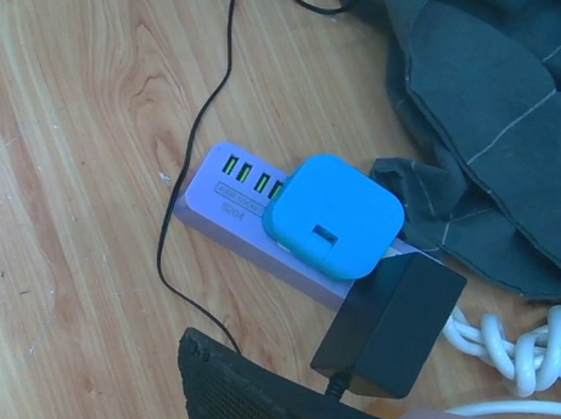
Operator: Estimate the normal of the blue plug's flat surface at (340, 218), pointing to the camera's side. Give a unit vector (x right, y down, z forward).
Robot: [0.35, -0.18, -0.92]
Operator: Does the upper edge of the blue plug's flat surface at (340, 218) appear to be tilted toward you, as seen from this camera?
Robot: no
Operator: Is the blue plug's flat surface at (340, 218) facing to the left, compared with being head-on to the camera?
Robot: no
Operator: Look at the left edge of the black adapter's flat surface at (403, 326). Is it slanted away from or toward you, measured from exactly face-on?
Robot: toward
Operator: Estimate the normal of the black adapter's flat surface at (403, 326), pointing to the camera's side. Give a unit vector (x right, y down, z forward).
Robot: [0.35, -0.23, -0.91]
